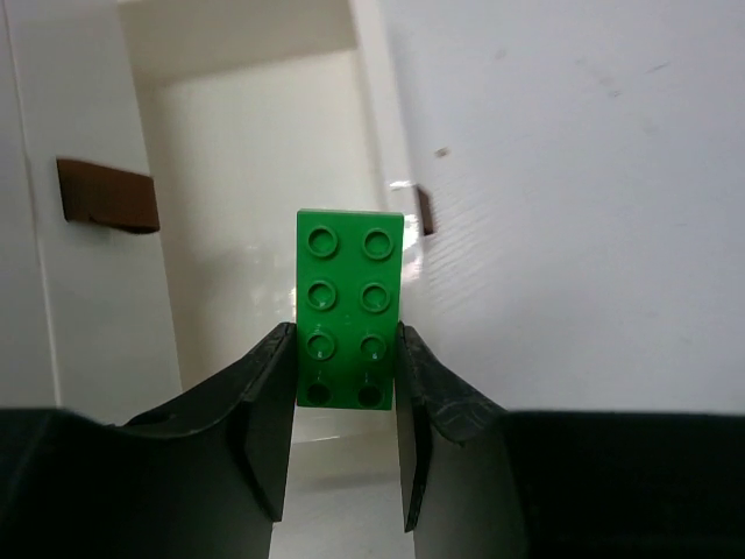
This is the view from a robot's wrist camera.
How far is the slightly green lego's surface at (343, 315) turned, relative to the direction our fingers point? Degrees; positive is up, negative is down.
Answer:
41
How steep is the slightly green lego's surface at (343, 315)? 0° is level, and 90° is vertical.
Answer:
15 deg.
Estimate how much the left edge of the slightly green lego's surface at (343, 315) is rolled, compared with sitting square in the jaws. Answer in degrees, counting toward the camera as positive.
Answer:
1
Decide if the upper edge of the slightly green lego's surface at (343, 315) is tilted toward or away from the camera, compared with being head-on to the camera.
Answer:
Toward.
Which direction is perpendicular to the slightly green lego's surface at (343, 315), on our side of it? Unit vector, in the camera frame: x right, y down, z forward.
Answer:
[0.02, 0.16, -0.99]
